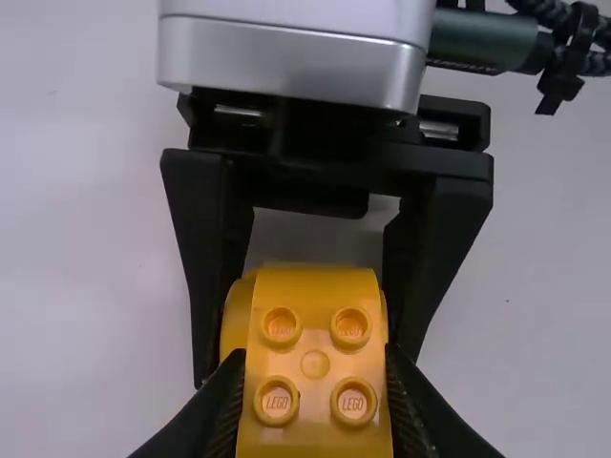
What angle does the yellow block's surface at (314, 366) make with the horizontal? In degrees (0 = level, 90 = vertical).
5°.

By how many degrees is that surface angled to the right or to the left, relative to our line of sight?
0°.

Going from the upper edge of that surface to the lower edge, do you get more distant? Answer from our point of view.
No.

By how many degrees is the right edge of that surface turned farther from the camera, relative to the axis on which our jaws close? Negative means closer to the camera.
1

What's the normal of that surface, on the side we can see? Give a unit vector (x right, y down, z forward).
x=-0.01, y=-0.51, z=-0.86

